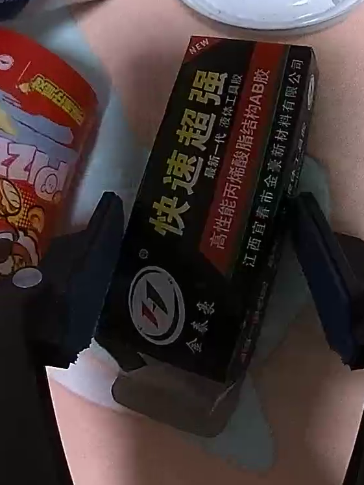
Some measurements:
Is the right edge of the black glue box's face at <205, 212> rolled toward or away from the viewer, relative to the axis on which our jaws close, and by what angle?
toward the viewer by 19 degrees
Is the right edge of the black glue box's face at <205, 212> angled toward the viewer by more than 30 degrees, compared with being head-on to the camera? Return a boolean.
false
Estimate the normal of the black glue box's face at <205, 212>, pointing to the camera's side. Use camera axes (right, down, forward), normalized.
[-0.37, -0.05, -0.93]
